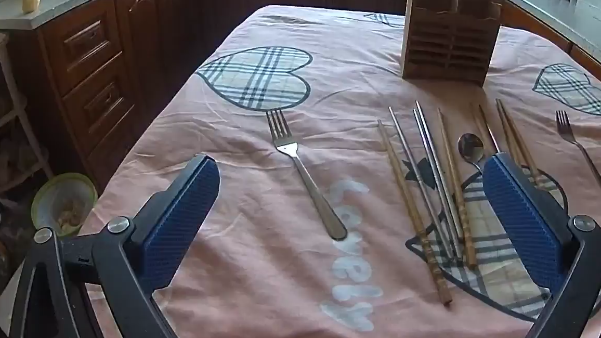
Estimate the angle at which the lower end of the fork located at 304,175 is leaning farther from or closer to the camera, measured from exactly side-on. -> 40° closer
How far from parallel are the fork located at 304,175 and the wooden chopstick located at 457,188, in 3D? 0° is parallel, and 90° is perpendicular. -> 33°
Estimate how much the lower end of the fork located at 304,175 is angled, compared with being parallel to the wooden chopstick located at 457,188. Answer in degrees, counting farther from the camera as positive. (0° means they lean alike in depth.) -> 3
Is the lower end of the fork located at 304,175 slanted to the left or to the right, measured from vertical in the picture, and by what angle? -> 30° right
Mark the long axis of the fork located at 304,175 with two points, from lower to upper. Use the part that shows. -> 343,239 and 269,110
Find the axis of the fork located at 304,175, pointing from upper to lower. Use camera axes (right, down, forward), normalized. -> [0.37, 0.68, -0.63]
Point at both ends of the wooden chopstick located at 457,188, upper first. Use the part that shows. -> 437,106 and 473,269
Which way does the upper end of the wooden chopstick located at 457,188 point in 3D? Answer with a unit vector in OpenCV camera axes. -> [0.20, -0.71, 0.68]
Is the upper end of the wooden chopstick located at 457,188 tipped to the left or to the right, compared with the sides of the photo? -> left
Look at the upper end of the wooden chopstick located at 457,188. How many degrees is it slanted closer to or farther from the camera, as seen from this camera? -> 43° farther
